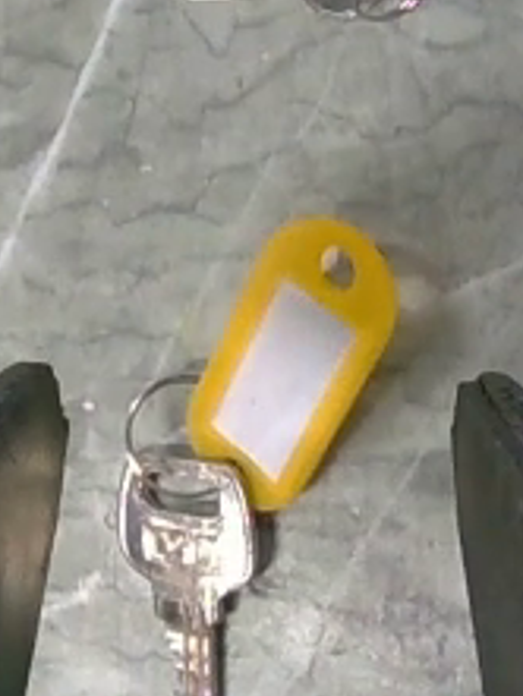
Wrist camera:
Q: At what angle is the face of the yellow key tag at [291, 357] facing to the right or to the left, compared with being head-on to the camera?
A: 34° to the left
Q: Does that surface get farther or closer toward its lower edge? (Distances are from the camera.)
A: Farther
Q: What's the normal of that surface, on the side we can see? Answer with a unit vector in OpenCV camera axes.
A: (-0.56, 0.26, -0.79)
